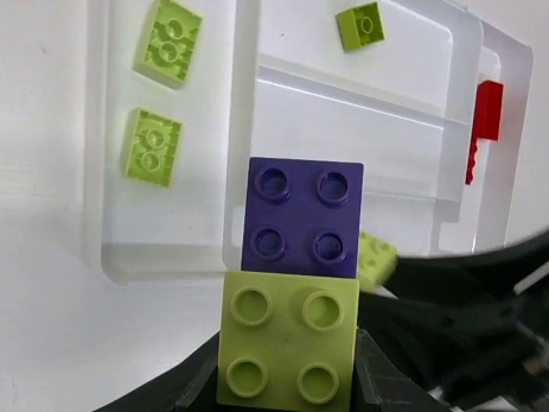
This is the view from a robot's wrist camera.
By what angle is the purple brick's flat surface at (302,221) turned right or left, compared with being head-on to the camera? Left by 1 degree.
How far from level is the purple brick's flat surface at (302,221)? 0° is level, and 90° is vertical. 41 degrees.
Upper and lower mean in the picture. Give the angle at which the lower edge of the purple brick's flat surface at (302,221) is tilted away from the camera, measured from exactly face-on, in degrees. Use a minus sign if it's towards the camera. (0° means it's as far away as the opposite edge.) -13
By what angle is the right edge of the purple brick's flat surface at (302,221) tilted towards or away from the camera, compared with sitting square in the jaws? Towards the camera by 1 degree.
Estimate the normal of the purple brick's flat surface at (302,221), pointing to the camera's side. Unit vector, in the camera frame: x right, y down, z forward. [-0.08, -0.25, -0.96]
